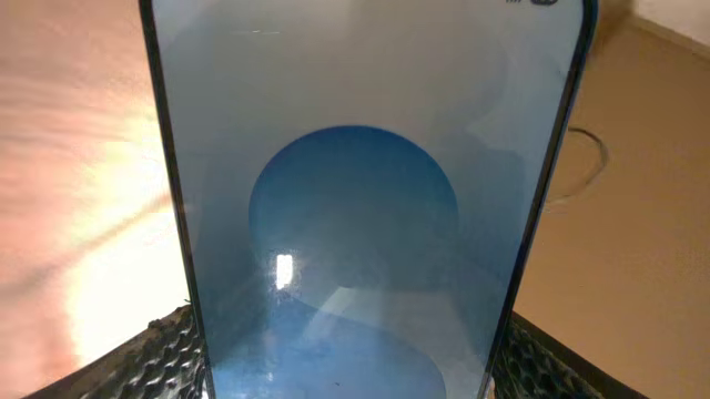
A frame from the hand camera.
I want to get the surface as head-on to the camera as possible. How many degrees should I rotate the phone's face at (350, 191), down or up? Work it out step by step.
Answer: Normal (right, down, forward): [-0.03, 0.39, -0.92]
Result: turn it up by 22°
